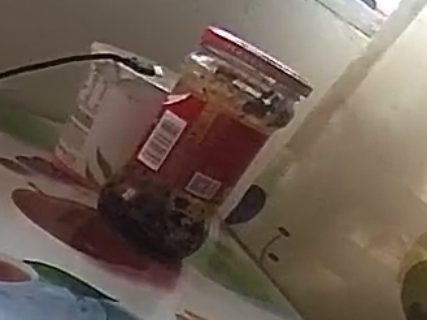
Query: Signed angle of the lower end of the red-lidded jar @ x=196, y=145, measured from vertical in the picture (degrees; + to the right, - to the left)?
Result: -32
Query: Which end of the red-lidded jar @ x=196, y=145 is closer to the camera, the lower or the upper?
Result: Upper.
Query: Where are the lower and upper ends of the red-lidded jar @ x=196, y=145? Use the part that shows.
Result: x=136, y=245 and x=259, y=49
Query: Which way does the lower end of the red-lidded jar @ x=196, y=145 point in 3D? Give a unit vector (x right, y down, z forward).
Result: [-0.50, 0.85, 0.17]
